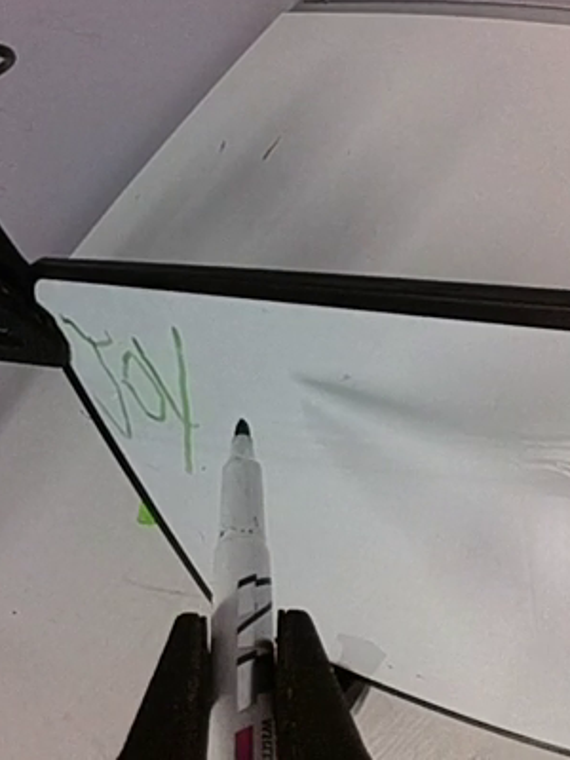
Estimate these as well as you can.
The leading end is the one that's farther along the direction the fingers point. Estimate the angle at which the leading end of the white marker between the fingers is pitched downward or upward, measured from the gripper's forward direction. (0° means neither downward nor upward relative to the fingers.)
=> Down by 5 degrees
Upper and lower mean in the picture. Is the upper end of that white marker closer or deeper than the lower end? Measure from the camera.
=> Deeper
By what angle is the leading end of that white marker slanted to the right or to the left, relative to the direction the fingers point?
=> 0 degrees
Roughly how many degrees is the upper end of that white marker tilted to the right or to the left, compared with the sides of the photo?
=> 0 degrees
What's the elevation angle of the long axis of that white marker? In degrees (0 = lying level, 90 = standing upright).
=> 25 degrees
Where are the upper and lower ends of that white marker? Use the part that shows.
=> (x=242, y=420) and (x=243, y=759)
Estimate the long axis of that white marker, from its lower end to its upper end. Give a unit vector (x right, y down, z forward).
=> (-0.06, -0.47, 0.88)
